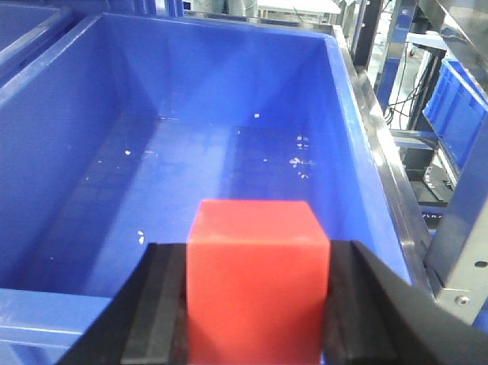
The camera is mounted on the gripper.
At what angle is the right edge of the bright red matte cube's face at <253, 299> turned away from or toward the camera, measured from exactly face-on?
Away from the camera by 4 degrees
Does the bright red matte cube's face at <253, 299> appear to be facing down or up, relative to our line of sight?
Down
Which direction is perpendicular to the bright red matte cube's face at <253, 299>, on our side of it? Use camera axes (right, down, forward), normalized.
(0.03, 0.33, -0.94)
